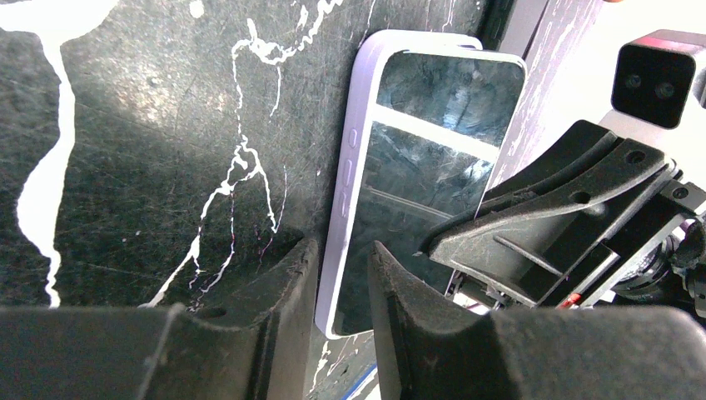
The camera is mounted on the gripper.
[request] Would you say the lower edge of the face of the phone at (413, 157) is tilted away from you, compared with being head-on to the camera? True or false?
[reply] True.
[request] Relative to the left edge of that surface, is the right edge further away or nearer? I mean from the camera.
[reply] Further away.
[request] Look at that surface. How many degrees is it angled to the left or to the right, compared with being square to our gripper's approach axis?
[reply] 25 degrees right.
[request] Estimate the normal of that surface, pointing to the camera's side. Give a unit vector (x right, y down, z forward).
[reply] [0.43, 0.51, -0.75]
